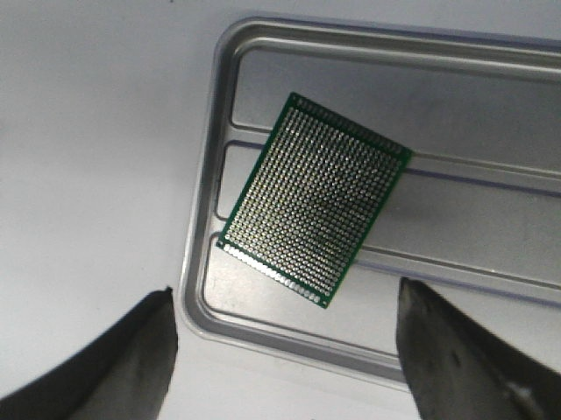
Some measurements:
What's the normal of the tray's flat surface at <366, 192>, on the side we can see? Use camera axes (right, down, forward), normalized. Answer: [-0.20, 0.07, -0.98]
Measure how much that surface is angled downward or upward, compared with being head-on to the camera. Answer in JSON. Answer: {"direction": "down", "degrees": 2}
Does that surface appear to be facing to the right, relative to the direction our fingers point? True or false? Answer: False
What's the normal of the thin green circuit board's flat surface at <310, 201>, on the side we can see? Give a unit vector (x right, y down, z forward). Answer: [-0.20, 0.07, -0.98]
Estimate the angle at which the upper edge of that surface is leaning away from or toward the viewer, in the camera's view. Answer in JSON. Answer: {"direction": "toward", "degrees": 3}
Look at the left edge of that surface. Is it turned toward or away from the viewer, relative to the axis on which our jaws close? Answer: Away
